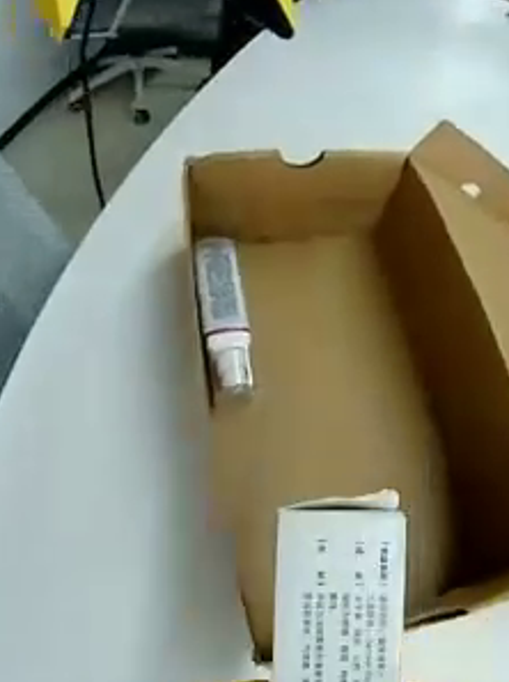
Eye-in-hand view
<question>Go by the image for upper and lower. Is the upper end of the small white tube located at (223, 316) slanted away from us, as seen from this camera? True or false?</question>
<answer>True</answer>
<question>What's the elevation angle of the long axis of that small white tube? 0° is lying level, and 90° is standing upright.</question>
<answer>4 degrees</answer>
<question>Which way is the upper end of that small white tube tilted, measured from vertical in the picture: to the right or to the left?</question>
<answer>To the left</answer>
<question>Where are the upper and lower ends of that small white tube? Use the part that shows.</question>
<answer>(210, 237) and (237, 396)</answer>
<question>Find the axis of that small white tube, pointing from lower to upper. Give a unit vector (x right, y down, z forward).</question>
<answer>(-0.18, -0.87, 0.46)</answer>
